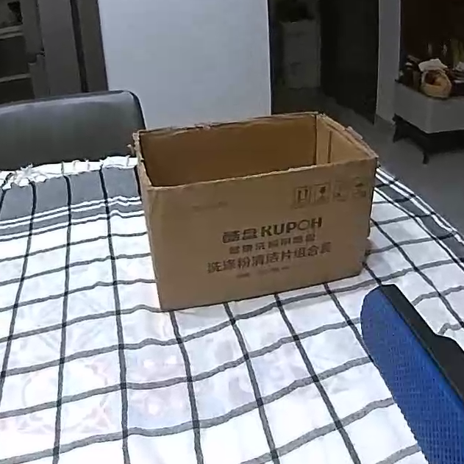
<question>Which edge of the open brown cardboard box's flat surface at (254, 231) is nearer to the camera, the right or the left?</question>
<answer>Left.</answer>
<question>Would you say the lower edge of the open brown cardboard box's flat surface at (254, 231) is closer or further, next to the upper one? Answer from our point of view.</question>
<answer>Further.</answer>
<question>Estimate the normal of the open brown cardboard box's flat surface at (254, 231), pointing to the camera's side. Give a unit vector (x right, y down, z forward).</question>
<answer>(0.24, 0.55, -0.80)</answer>
